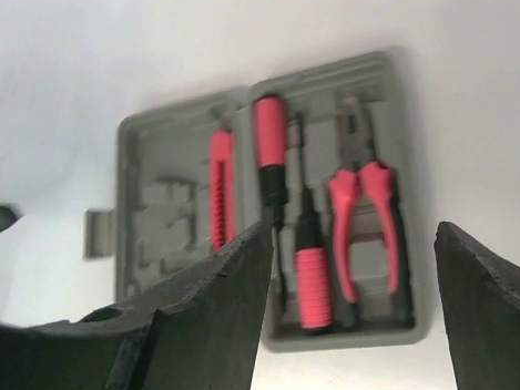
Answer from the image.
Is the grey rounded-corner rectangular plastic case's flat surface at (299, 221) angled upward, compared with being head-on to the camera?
yes
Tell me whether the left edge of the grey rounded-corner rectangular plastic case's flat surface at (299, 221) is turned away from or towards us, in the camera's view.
away from us
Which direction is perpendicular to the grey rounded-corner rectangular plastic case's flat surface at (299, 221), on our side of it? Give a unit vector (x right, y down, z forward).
(-0.55, -0.21, -0.81)
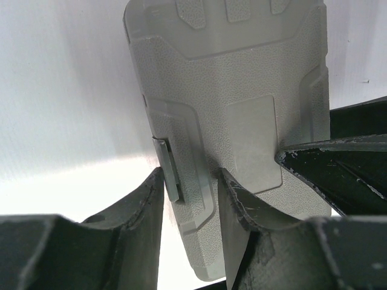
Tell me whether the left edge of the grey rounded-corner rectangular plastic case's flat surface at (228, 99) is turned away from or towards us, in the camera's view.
towards us
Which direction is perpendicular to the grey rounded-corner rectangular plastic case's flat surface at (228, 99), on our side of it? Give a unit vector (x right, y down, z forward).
(0.22, 0.26, -0.94)
